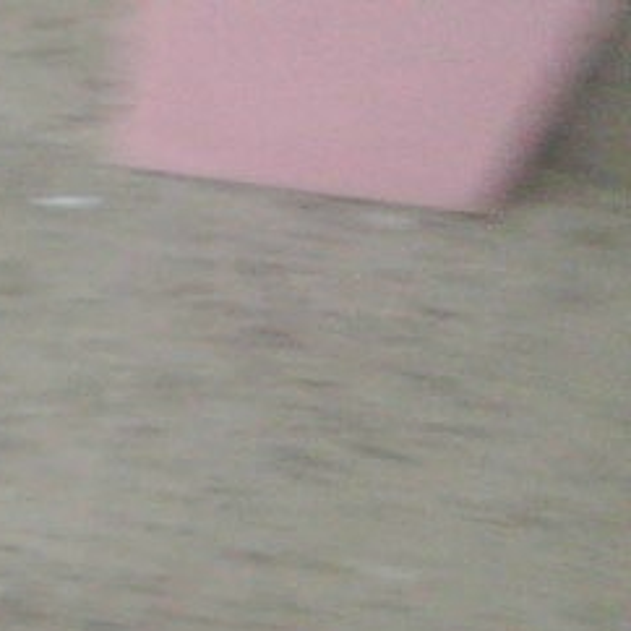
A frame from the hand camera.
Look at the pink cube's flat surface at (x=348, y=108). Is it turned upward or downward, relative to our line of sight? downward
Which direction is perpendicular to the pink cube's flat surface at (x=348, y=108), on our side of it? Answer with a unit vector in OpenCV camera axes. x=-0.10, y=0.85, z=-0.51
